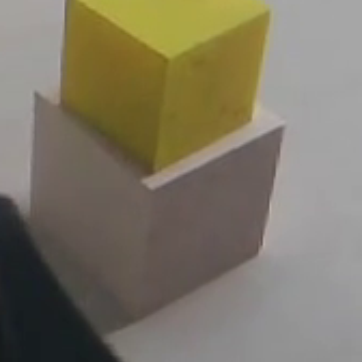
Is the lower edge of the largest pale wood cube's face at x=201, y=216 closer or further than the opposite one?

Further.

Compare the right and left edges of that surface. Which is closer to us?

Left.

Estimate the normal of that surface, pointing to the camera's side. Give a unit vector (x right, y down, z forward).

[0.66, 0.54, -0.51]

